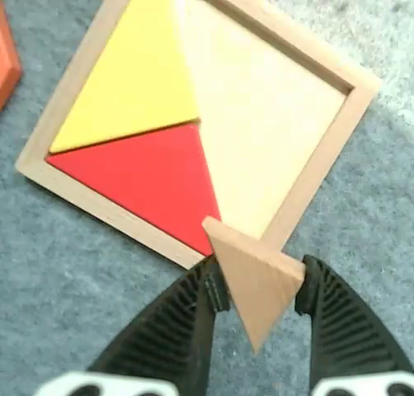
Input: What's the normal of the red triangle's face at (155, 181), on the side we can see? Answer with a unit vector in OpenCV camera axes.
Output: x=-0.10, y=0.11, z=-0.99
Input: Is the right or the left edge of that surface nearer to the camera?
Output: Right
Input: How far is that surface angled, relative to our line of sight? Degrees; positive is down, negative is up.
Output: 4
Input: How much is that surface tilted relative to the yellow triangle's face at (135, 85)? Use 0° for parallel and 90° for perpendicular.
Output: 2 deg
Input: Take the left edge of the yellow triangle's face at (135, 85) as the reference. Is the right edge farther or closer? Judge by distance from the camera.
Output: Closer
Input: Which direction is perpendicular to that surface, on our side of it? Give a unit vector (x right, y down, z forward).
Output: x=-0.12, y=0.09, z=-0.99
